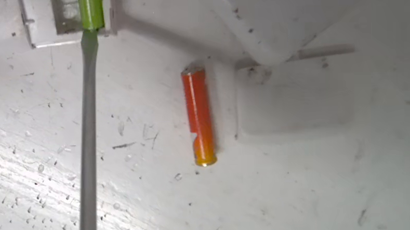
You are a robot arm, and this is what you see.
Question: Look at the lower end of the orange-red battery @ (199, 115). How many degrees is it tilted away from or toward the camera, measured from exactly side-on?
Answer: Away by 14 degrees.

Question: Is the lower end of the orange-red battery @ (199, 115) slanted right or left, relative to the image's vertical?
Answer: Right.

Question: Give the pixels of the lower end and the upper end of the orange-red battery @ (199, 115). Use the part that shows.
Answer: (207, 166) and (191, 64)

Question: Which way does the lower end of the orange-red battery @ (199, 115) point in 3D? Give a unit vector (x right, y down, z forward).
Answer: (0.17, 0.96, 0.23)

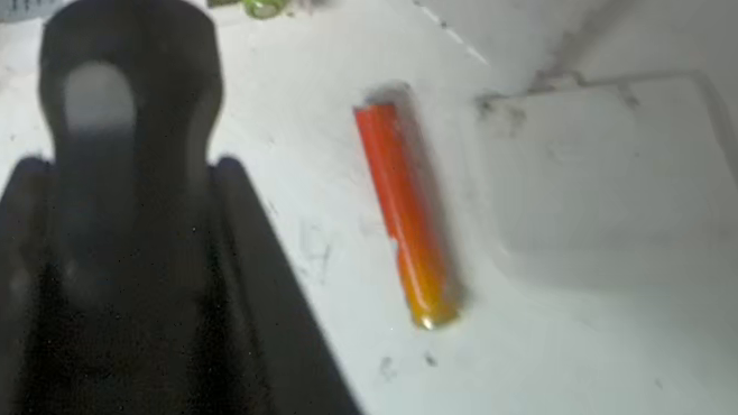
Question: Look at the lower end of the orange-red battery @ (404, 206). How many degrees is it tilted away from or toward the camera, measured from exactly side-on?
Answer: Toward by 3 degrees.

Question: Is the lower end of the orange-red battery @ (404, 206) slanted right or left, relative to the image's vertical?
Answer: Right.

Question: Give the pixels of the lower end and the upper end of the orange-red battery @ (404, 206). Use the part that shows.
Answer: (438, 326) and (374, 100)

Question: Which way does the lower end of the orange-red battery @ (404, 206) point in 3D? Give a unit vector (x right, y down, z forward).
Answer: (0.23, 0.97, -0.06)

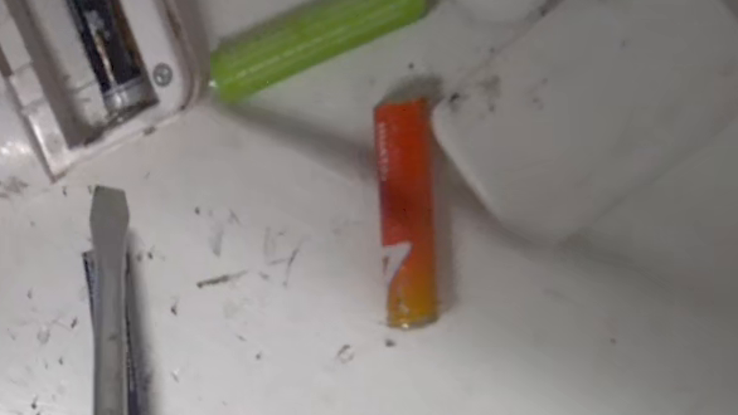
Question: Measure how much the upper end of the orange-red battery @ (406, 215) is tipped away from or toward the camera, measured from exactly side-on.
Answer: Away by 2 degrees.

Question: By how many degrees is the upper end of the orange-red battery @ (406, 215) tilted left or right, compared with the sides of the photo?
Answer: Left by 3 degrees.

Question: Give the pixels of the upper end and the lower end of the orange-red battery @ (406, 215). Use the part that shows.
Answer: (400, 100) and (412, 326)

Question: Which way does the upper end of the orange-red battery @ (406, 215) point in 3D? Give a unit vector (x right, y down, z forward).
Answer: (-0.10, -0.99, 0.05)

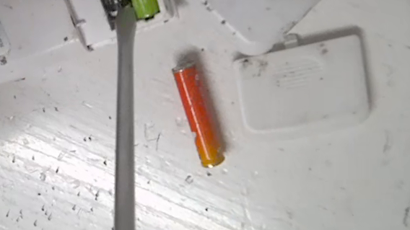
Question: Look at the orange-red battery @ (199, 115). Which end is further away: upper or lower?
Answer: Lower.

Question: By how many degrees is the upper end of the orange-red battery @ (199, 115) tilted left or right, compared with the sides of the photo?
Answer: Left by 18 degrees.

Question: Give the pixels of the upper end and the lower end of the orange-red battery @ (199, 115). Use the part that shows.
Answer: (183, 65) and (215, 165)

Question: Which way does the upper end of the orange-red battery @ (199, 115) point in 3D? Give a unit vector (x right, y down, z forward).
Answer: (-0.31, -0.92, -0.24)

